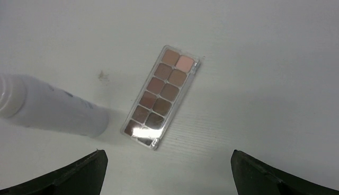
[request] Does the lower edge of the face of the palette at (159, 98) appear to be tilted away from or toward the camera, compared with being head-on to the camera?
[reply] Toward.
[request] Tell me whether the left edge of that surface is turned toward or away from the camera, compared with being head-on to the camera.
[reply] Away.
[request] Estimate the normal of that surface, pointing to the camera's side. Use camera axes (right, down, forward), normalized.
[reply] (-0.16, -0.26, -0.95)
